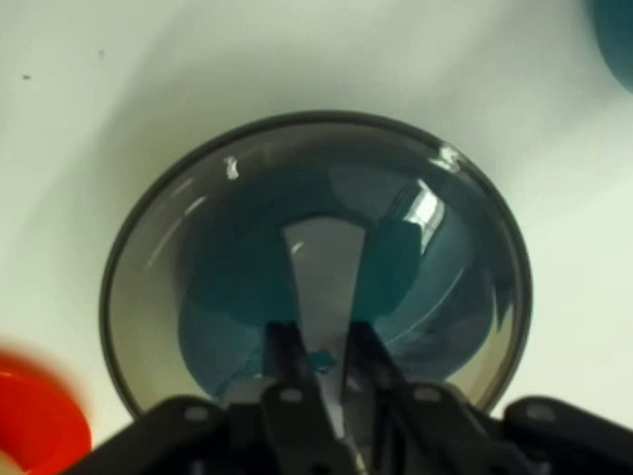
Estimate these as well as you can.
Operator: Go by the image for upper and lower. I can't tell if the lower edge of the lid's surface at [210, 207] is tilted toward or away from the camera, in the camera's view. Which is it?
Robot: away from the camera
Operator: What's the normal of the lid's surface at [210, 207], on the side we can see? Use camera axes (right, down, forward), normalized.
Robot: (0.12, 0.23, -0.97)
